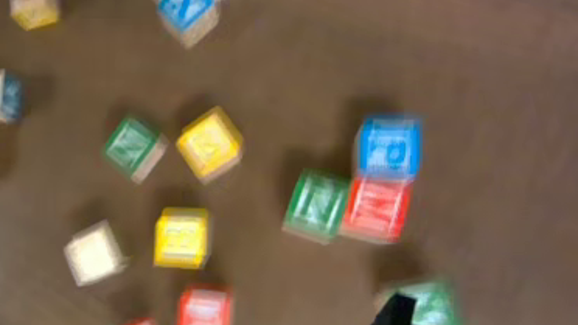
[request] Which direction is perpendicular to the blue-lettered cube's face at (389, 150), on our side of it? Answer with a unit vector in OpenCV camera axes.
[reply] [0.02, -0.23, -0.97]
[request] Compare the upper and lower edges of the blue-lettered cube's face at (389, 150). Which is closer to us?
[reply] The lower edge.
